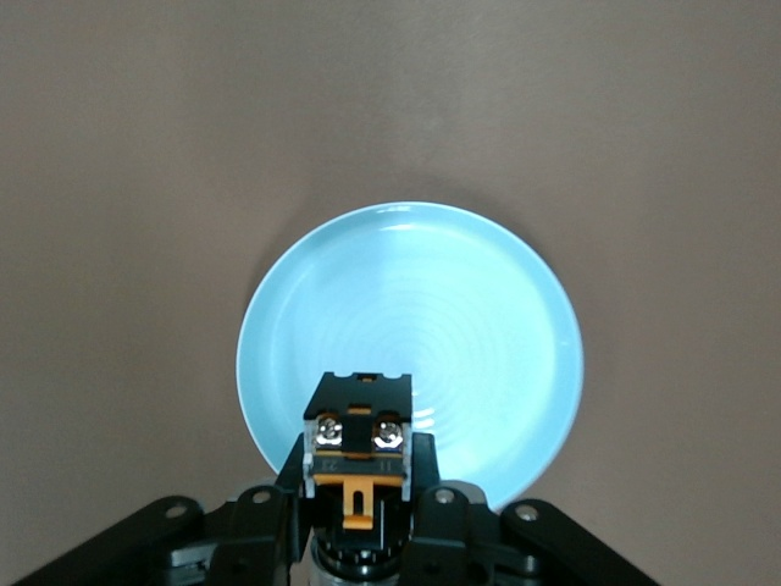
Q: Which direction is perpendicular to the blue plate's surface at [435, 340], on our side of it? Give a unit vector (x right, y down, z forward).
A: x=-0.02, y=0.19, z=-0.98
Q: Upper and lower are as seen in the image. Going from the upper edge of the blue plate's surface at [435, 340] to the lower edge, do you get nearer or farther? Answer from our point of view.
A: Farther
